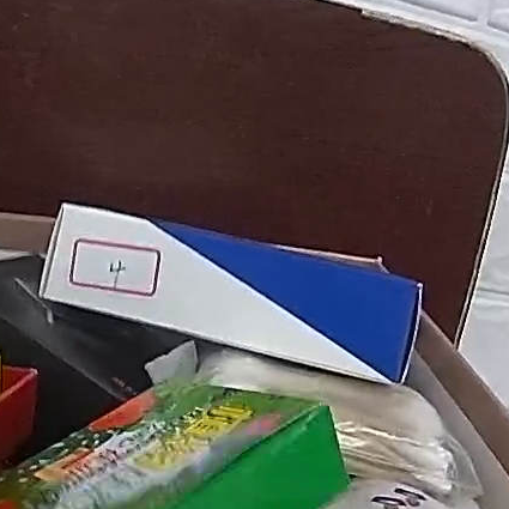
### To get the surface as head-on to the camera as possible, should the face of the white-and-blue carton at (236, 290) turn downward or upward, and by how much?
Turn it down by 8°

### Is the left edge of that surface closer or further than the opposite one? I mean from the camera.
Further

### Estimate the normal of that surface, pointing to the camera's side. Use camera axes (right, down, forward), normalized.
[-0.13, -0.17, -0.98]

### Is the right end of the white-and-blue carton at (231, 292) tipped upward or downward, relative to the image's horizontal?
Down

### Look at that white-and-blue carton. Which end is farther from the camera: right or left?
Left

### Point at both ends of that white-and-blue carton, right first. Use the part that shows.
(415, 341) and (47, 245)

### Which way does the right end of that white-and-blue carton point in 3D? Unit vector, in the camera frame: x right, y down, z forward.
[0.96, 0.24, -0.17]

